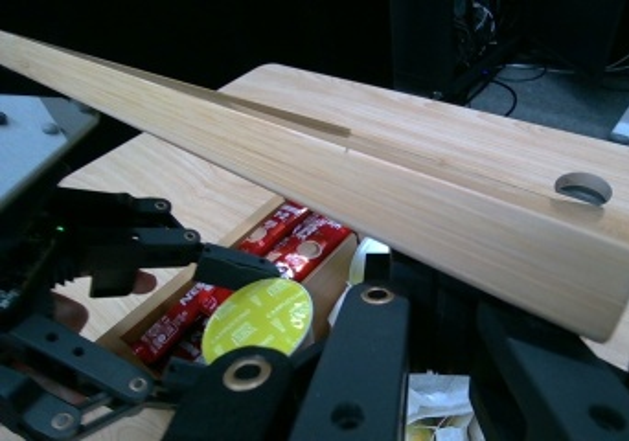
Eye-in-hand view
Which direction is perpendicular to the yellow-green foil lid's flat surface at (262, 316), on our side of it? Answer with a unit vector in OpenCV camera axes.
[-0.33, -0.69, -0.64]
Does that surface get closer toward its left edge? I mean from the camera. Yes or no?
no
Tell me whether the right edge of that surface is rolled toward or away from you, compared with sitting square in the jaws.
toward me
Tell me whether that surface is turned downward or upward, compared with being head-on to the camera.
upward
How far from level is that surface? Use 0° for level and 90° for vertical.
5°
